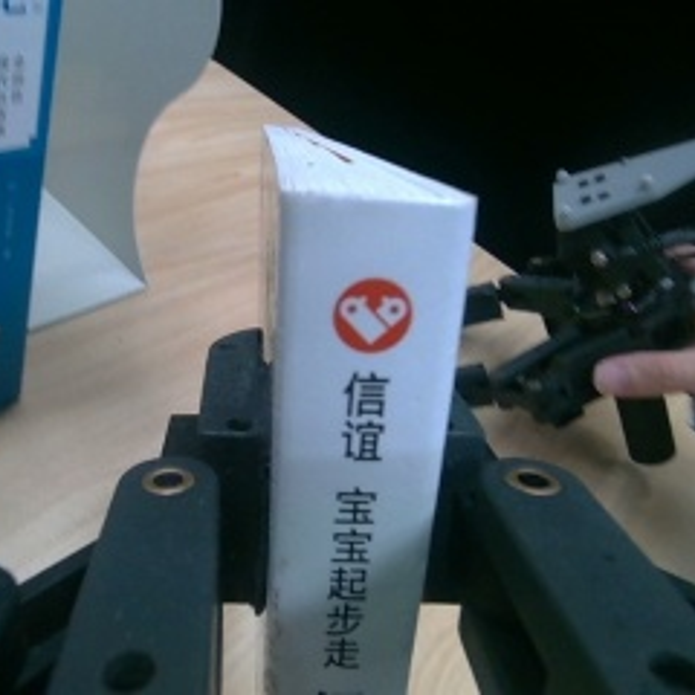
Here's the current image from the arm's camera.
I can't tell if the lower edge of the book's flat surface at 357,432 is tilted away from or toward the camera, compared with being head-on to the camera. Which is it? Away.
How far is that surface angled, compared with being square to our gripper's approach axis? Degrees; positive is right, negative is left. -1
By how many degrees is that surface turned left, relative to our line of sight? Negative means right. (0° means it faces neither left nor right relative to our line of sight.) -9
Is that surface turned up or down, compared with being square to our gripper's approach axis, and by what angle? Down by 2 degrees.
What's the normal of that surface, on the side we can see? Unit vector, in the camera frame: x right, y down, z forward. x=0.13, y=0.33, z=-0.93
